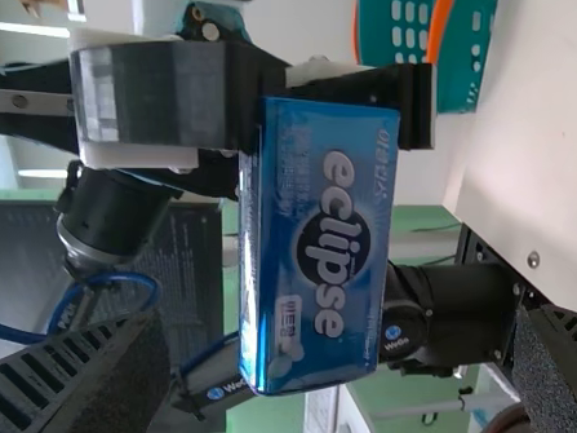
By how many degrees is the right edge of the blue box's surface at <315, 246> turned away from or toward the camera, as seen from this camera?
19° away
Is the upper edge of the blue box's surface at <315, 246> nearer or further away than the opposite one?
Nearer
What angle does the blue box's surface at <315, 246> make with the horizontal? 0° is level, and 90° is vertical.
84°
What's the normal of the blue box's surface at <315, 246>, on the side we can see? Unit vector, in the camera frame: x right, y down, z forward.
(0.27, 0.16, -0.95)
